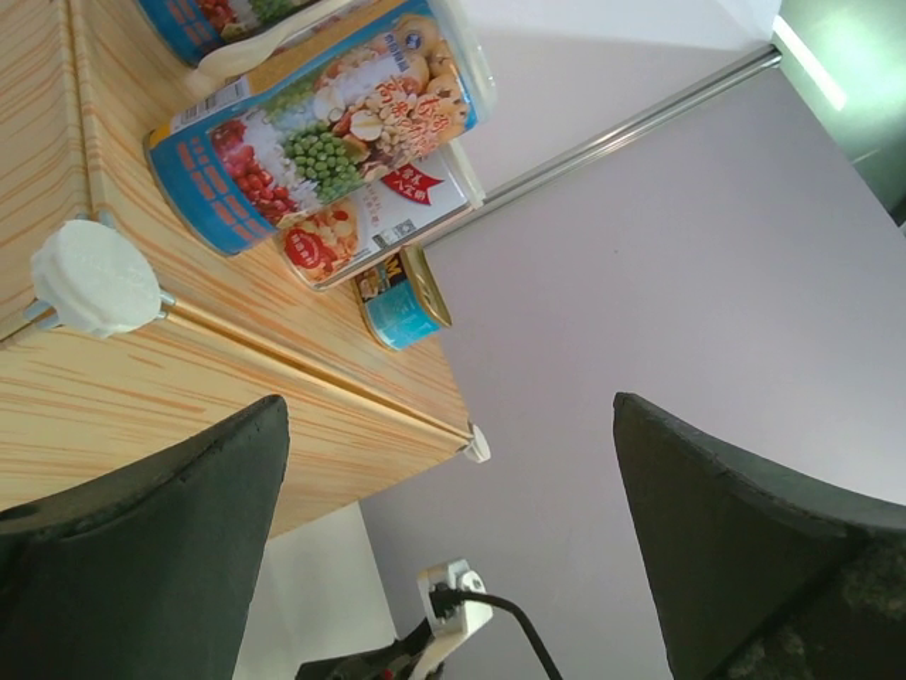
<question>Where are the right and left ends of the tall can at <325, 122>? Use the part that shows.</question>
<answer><479, 46> and <168, 200></answer>
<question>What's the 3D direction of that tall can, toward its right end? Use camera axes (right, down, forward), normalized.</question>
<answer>[0.91, -0.41, -0.08]</answer>
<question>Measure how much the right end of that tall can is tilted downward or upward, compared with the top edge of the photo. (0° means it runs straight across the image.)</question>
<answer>26° upward</answer>
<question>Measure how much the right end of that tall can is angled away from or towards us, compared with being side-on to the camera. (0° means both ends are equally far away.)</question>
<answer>7° towards us</answer>
